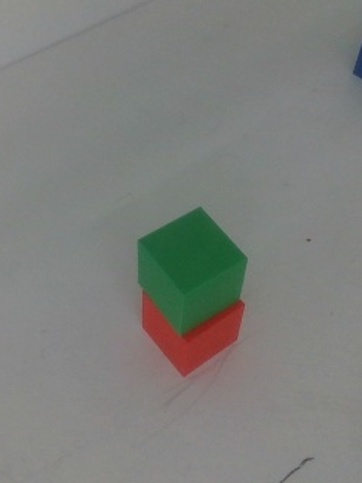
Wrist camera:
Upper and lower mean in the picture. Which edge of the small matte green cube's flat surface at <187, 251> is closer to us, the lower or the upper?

Lower

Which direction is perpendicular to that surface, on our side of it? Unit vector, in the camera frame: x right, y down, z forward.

(0.02, -0.57, -0.82)

